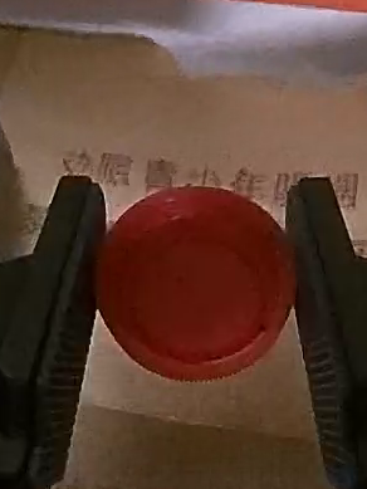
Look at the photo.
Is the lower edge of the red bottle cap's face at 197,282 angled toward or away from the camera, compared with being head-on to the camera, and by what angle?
Toward the camera by 7 degrees.
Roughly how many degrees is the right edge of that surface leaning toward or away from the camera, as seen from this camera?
Toward the camera by 3 degrees.
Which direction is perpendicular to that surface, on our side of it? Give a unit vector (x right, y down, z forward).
[-0.06, -0.17, -0.98]
